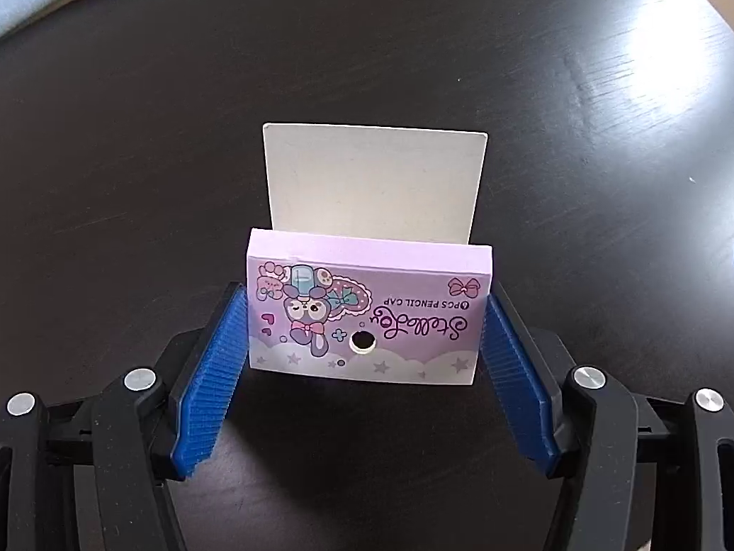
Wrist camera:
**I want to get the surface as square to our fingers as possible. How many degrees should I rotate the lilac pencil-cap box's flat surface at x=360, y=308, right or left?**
Turn it right by 3°.

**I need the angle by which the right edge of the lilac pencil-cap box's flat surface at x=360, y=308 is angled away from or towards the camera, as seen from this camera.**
Towards the camera by 3°.

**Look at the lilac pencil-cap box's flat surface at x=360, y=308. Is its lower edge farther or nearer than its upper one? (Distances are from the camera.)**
Farther.

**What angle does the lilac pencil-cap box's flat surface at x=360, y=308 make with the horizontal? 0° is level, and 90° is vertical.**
34°.

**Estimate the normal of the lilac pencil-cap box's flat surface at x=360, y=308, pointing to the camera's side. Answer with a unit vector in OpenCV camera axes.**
x=-0.03, y=0.35, z=-0.94

